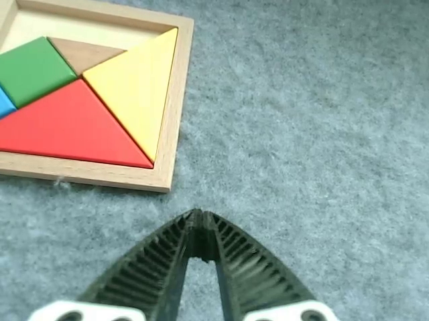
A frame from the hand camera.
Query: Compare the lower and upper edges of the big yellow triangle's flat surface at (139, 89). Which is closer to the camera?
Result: lower
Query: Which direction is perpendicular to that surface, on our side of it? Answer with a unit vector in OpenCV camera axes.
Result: [0.16, -0.38, -0.91]
